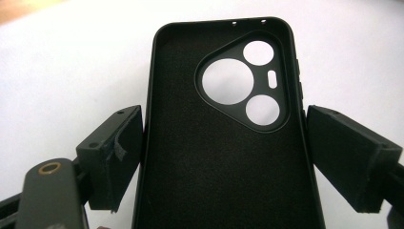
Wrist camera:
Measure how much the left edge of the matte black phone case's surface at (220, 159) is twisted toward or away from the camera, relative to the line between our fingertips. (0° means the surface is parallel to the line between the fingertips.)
Away by 5 degrees.

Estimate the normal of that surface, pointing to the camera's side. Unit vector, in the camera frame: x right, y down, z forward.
[-0.09, -0.33, -0.94]

